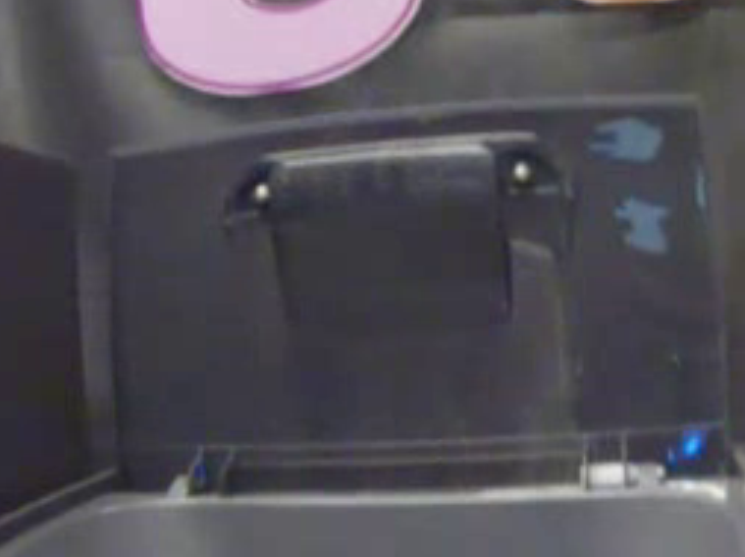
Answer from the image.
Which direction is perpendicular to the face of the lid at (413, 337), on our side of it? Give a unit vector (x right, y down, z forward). (-0.29, -0.06, -0.96)
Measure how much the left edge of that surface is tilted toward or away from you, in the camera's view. 14° away
